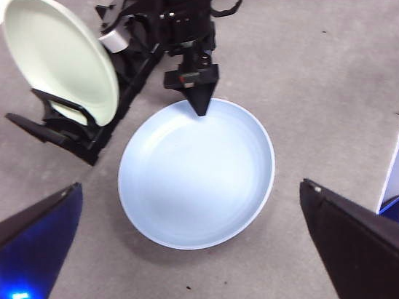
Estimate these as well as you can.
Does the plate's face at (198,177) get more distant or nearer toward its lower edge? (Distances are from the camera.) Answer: nearer
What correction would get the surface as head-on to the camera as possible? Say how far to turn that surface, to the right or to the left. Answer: turn it to the right by 17°
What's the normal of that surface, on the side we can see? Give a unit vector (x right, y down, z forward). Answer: [-0.28, -0.38, -0.88]
